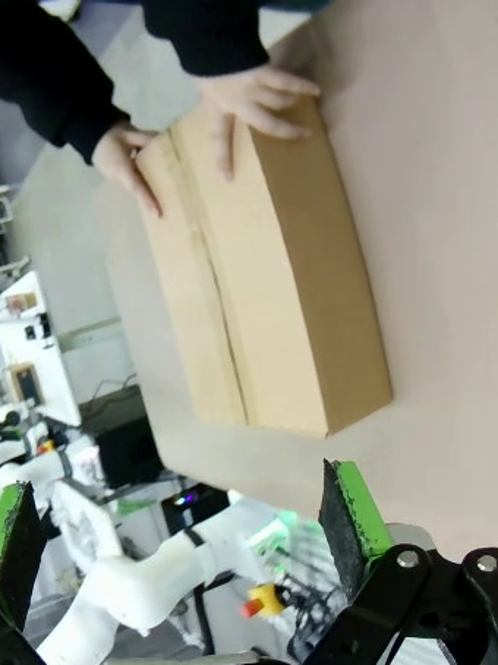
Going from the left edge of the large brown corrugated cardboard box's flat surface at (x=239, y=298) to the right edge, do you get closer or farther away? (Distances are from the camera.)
Closer
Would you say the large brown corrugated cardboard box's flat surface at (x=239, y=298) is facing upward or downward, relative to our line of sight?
Down
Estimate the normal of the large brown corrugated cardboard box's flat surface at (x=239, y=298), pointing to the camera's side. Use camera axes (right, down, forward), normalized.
[-0.77, 0.26, -0.58]
